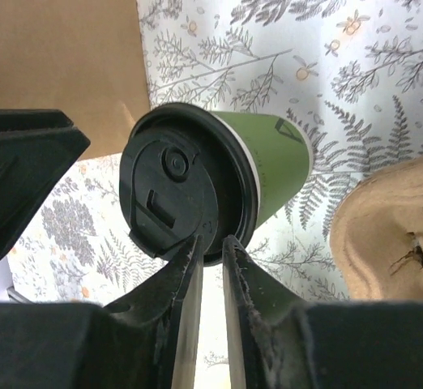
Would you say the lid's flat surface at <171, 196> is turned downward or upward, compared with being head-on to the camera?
down
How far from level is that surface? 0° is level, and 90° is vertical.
3°
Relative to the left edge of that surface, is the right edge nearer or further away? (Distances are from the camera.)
nearer
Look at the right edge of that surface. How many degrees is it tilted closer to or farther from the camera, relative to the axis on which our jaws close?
closer by 35°
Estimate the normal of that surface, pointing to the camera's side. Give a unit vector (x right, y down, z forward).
[-0.58, 0.28, -0.76]
